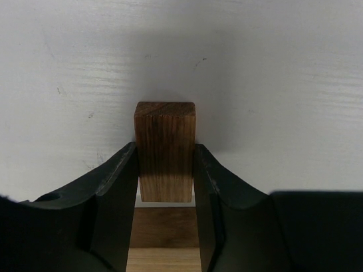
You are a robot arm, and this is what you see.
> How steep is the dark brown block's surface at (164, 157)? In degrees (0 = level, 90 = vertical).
2 degrees
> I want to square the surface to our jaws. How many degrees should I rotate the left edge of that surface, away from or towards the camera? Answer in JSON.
{"turn": "towards", "degrees": 2}
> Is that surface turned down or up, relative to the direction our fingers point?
up
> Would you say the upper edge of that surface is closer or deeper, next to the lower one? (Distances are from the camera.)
closer
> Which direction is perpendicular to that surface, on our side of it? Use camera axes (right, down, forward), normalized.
x=-0.02, y=0.55, z=-0.83
